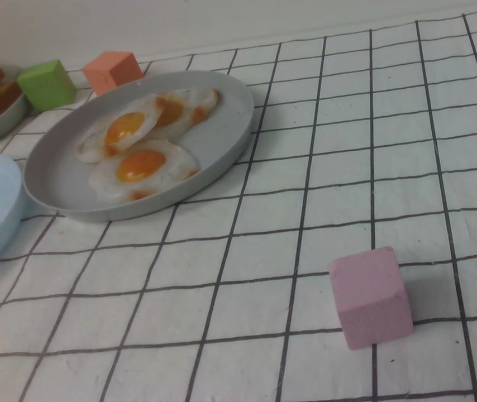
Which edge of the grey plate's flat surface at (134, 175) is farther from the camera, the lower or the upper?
The upper edge
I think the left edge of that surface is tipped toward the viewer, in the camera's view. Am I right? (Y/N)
N
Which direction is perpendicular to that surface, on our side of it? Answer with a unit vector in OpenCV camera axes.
x=-0.35, y=-0.69, z=-0.63
